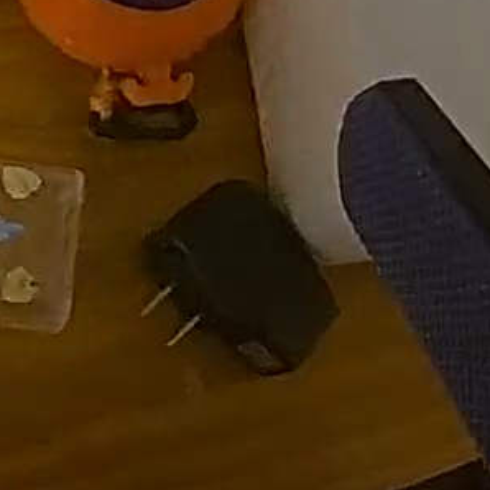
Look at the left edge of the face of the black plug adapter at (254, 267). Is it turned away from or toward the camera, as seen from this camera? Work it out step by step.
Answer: Normal (right, down, forward): [0.44, -0.12, -0.89]
Result: Toward the camera
